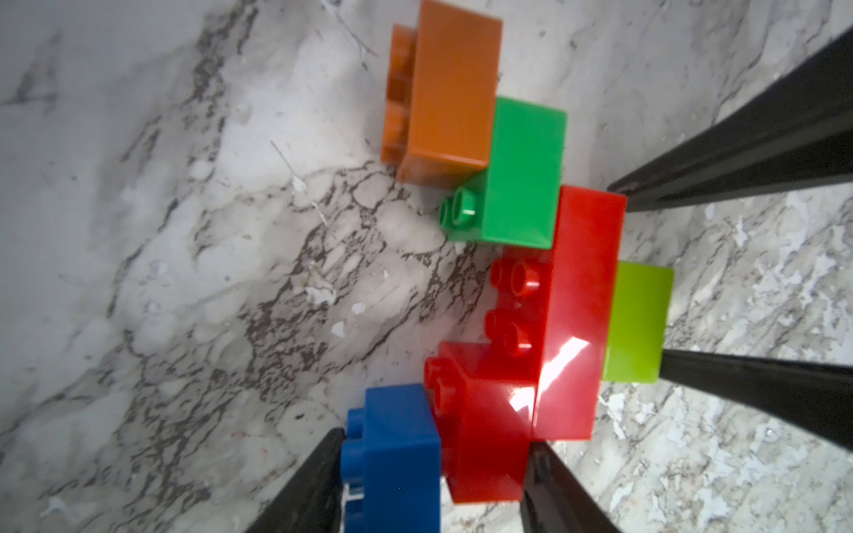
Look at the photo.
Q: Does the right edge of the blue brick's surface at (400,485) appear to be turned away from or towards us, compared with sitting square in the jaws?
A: Away
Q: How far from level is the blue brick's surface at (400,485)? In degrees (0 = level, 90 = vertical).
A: 6 deg
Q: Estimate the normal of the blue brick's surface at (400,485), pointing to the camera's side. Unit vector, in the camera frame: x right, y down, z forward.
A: [0.15, -0.02, -0.99]
